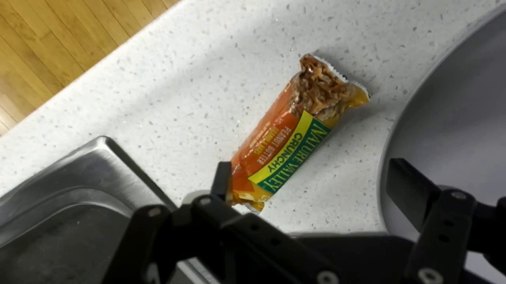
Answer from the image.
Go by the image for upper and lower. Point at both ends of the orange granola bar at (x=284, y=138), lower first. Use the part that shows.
(x=232, y=205) and (x=337, y=67)

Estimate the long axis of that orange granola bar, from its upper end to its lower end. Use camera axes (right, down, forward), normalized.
(-0.54, 0.76, 0.37)

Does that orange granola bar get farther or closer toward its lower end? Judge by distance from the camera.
farther

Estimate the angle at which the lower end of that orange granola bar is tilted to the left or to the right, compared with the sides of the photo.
37 degrees left

